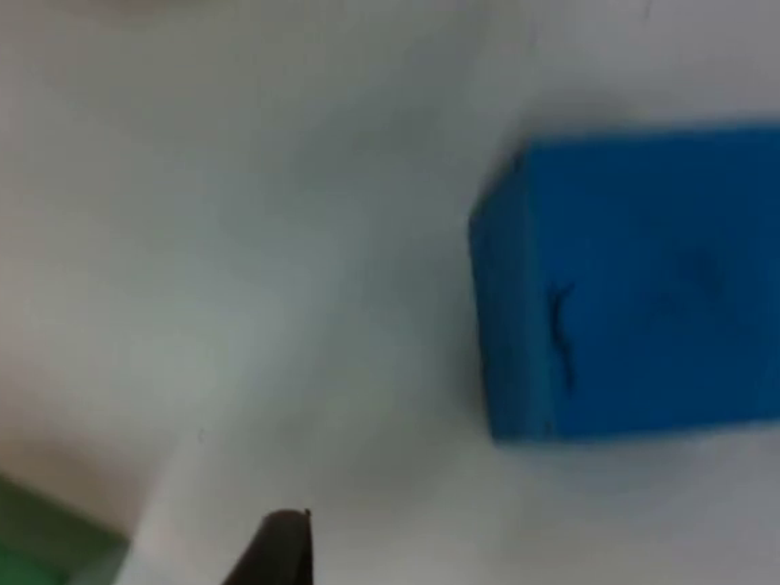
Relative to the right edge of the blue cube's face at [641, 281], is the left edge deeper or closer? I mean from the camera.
Closer
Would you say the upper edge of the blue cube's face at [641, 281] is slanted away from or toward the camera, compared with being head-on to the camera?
Away
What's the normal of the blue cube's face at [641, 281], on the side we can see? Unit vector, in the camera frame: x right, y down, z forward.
[0.10, -0.16, -0.98]
